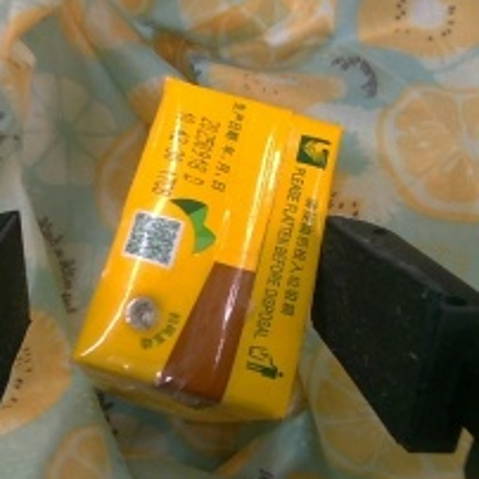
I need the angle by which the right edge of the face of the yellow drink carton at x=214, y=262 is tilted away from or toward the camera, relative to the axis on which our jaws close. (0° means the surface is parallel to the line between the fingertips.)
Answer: 3° away
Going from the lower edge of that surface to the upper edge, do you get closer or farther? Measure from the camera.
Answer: Farther
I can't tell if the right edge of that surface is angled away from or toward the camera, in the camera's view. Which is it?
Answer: Away
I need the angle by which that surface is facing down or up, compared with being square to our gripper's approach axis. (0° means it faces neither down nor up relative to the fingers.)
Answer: 34° up
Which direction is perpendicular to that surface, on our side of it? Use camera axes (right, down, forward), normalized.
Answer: [0.23, -0.32, -0.92]
